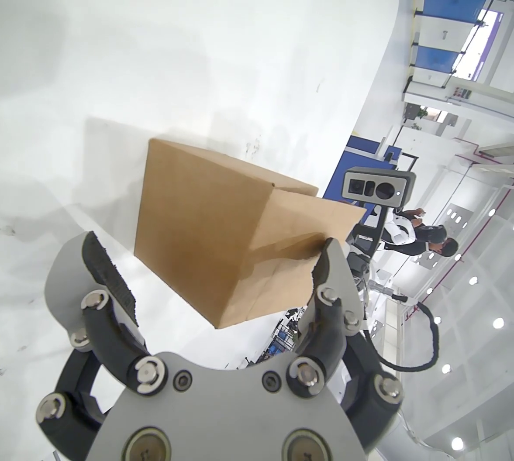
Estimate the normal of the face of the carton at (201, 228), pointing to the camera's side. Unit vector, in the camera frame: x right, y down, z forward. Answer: x=-0.46, y=0.17, z=-0.87
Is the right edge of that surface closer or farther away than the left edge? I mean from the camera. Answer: Closer.
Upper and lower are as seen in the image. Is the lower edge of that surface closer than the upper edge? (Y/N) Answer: N
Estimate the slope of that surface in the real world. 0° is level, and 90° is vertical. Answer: 90 deg.
